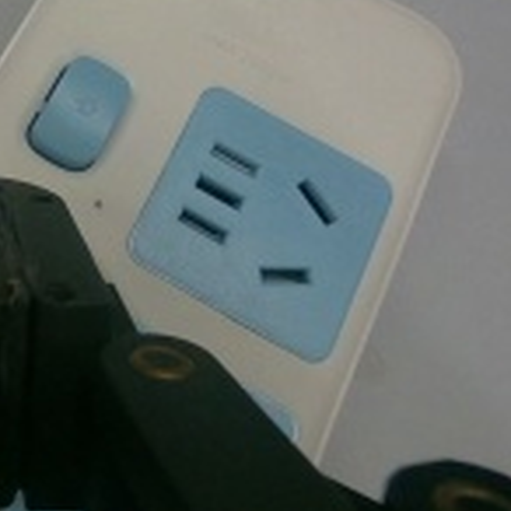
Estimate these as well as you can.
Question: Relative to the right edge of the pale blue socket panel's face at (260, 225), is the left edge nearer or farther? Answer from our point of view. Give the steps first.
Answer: Normal (right, down, forward): x=0.45, y=-0.21, z=-0.87
Result: nearer

